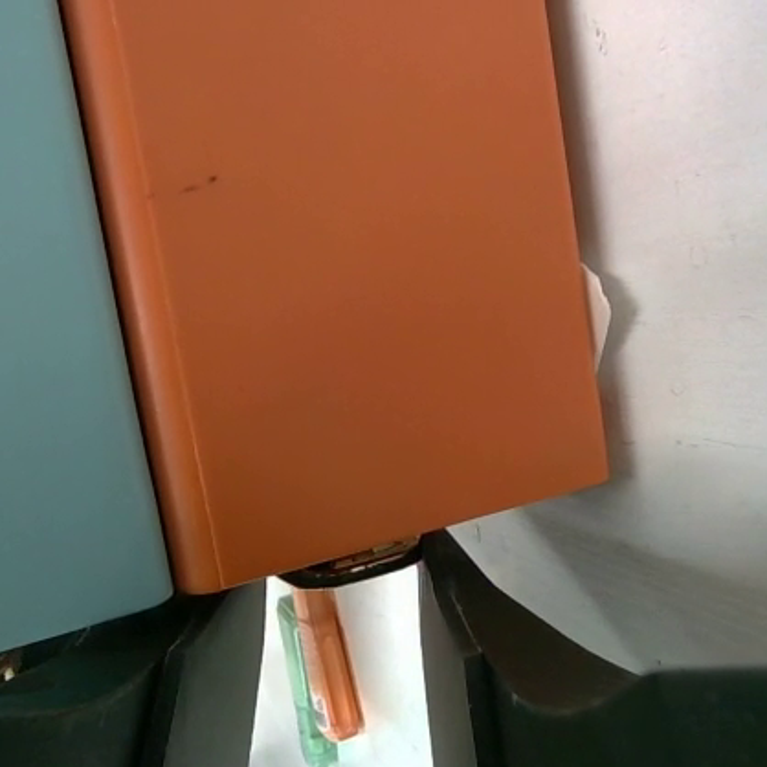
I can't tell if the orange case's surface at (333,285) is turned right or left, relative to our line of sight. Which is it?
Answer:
right
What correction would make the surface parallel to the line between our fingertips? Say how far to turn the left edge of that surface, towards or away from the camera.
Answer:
turn it away from the camera by 25°
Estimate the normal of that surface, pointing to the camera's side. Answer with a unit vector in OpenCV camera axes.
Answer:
(0.43, -0.02, -0.90)
